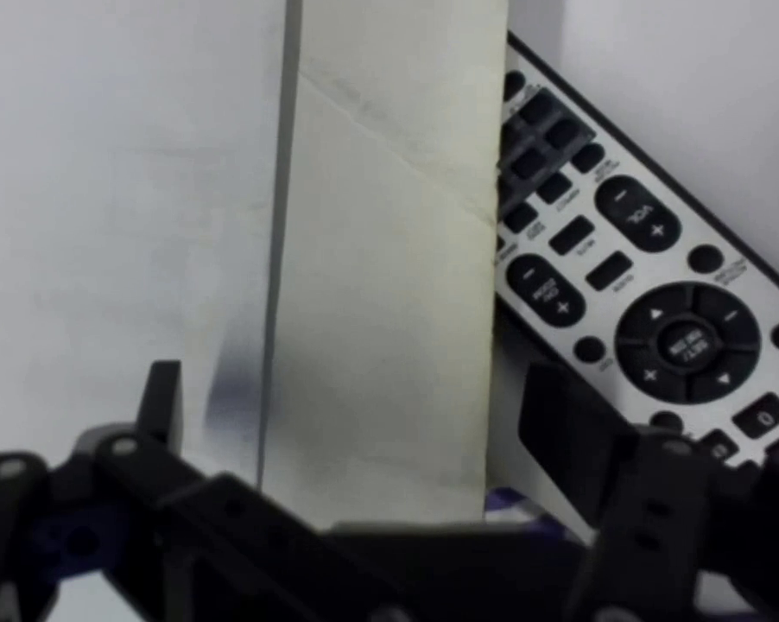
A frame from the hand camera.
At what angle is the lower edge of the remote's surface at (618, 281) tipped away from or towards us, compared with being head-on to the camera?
3 degrees away
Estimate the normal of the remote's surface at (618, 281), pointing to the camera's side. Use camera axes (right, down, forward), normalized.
x=-0.05, y=0.10, z=-0.99
